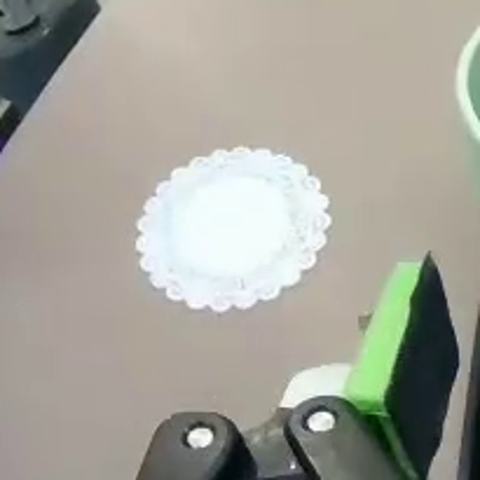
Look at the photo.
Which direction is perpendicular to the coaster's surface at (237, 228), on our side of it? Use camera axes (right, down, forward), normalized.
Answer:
x=-0.25, y=-0.62, z=-0.75
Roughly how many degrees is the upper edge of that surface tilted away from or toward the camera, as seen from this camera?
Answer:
40 degrees away
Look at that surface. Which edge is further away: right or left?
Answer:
Left
